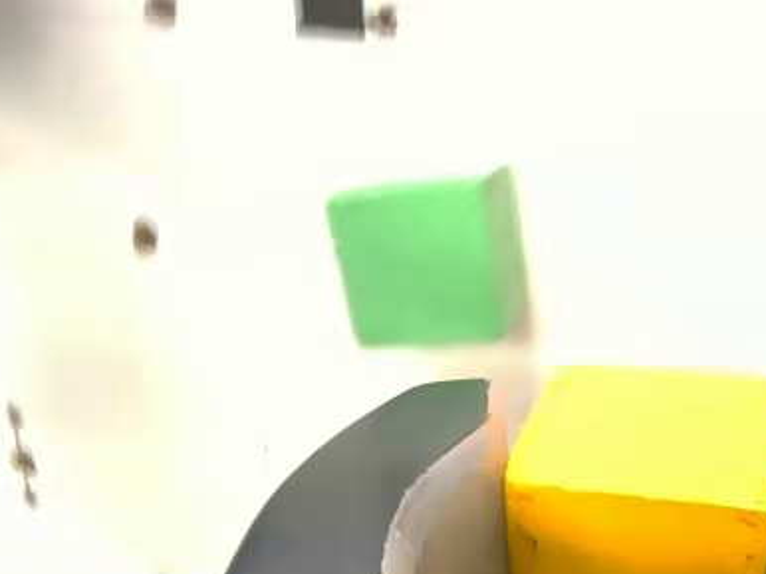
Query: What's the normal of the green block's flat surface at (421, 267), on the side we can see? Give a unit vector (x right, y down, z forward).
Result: x=-0.33, y=0.27, z=-0.90
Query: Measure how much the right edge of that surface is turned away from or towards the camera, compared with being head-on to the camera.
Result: 17 degrees towards
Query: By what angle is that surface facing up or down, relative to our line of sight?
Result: 15 degrees down
